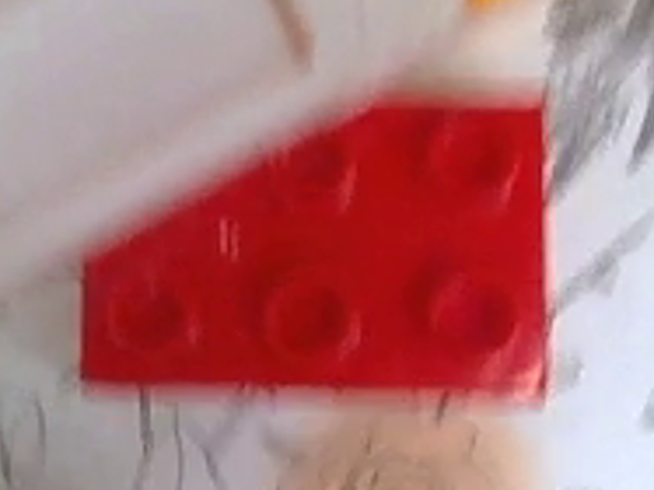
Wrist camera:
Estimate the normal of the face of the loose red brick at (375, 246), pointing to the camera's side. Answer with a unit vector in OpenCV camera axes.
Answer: [0.06, -0.12, -0.99]
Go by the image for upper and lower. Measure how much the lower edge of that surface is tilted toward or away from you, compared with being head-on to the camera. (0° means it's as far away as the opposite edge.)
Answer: Toward me by 7 degrees.
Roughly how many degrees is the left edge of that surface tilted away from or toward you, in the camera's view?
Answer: Toward me by 5 degrees.
